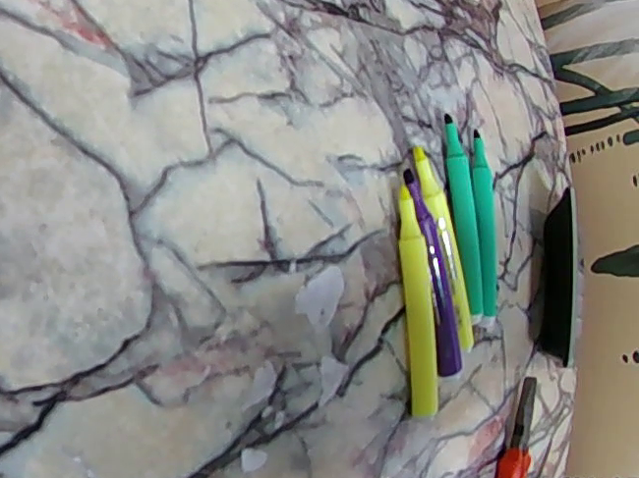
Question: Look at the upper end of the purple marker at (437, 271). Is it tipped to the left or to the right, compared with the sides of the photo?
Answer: to the left

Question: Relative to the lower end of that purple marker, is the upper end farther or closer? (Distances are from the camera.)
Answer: closer

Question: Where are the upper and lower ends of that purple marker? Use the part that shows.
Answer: (412, 167) and (453, 375)

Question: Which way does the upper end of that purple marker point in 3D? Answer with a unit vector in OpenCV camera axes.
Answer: [-0.29, -0.93, -0.23]

